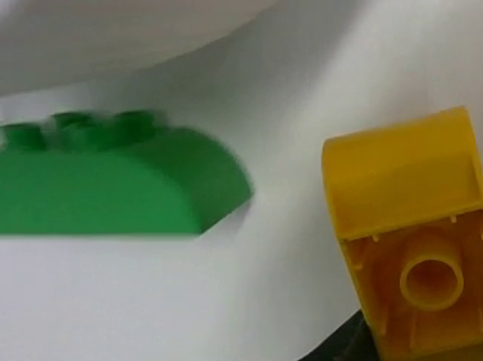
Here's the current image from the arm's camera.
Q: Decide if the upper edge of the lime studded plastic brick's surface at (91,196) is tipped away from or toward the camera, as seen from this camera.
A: Toward.
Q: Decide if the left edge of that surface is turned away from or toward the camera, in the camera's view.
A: Away.
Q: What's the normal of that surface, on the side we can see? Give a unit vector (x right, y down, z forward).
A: (-0.38, 0.27, -0.88)
